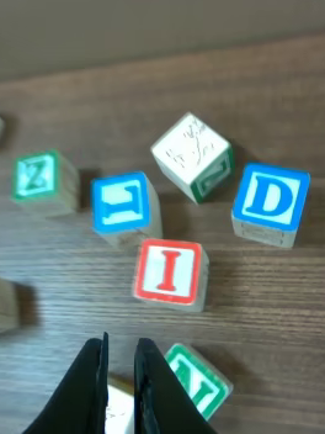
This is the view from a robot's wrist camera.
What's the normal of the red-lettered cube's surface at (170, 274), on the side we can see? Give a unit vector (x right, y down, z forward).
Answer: [-0.22, -0.33, -0.92]
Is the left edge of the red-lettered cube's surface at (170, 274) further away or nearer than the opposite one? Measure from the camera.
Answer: further away
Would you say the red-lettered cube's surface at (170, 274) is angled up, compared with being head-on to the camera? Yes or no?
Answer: yes
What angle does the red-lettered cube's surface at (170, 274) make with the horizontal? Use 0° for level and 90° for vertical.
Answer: 0°
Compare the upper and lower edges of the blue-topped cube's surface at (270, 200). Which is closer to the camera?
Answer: the lower edge
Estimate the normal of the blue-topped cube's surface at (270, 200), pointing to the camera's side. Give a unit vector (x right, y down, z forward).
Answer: [-0.23, -0.32, -0.92]
